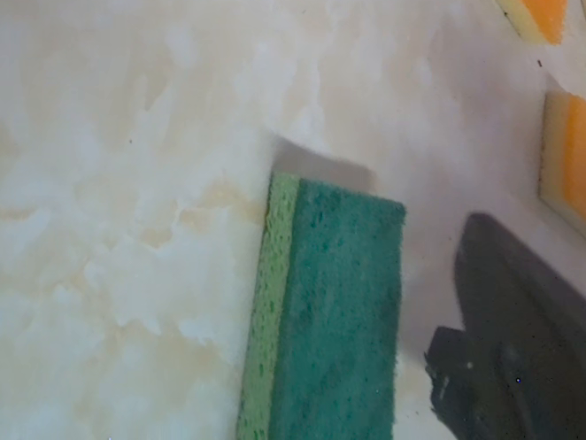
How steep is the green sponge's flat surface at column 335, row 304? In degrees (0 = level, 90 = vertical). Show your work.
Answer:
Normal (right, down, forward): x=0.74, y=0.18, z=-0.65
Up: x=0.75, y=0.17, z=-0.64
Result: 1°
